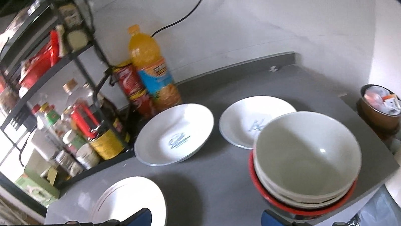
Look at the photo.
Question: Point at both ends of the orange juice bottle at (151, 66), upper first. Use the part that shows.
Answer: (132, 26) and (171, 107)

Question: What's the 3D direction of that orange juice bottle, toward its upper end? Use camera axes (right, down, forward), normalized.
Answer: (-0.32, -0.82, -0.48)

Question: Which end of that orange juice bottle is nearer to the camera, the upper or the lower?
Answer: the upper end

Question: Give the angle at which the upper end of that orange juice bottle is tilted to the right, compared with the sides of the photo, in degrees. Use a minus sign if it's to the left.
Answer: -26

